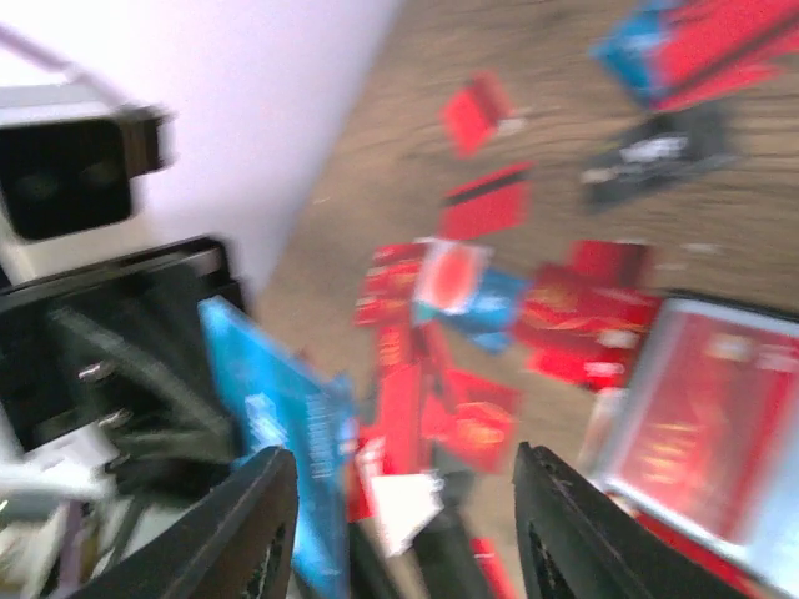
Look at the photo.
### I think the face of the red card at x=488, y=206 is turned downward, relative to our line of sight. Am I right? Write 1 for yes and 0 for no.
0

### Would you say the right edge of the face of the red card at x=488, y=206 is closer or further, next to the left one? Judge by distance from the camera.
closer

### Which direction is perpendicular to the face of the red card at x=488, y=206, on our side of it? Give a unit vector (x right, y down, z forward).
x=-0.76, y=-0.32, z=-0.57

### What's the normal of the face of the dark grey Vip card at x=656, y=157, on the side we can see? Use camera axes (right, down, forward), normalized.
x=-0.76, y=-0.31, z=-0.57

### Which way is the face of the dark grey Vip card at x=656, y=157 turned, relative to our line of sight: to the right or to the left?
left

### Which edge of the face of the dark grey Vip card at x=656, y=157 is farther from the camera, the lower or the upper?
upper

